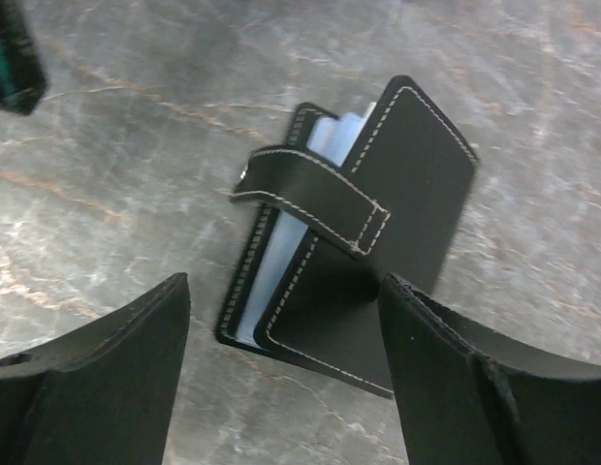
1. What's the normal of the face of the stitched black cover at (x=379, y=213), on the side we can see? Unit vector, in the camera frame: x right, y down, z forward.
x=0.59, y=0.06, z=-0.81
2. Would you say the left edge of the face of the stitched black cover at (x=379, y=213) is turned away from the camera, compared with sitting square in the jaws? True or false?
False.
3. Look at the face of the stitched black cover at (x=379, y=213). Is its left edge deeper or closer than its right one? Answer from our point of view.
Closer.
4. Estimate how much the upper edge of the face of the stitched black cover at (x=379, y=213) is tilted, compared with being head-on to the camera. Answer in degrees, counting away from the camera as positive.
-2
